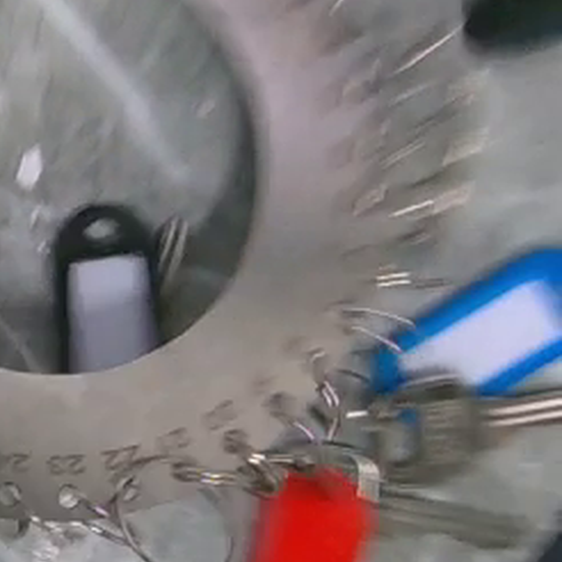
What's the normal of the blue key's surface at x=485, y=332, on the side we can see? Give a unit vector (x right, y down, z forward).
[0.36, 0.16, -0.92]
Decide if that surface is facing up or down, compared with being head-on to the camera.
Down
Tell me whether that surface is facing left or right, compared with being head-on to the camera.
Right
